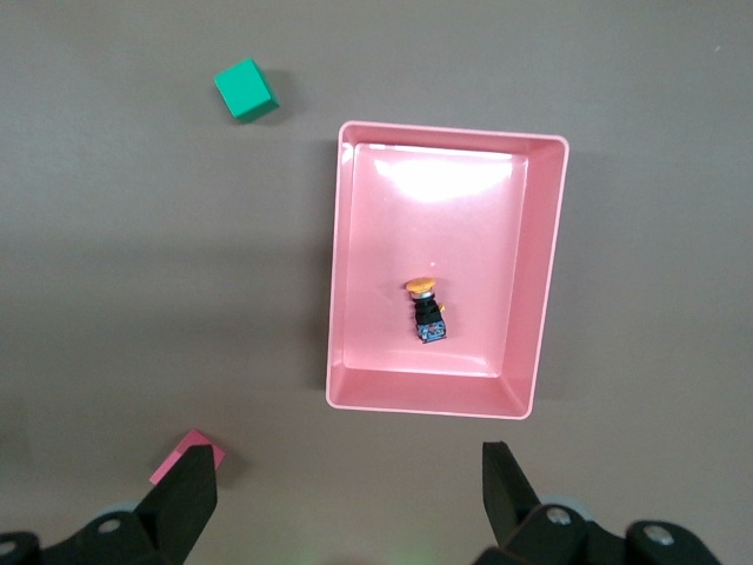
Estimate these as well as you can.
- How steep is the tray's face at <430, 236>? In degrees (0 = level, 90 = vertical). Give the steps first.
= Normal (right, down, forward): [-0.04, 0.19, -0.98]
Up: [-0.02, 0.19, -0.98]
Result: 1 degree
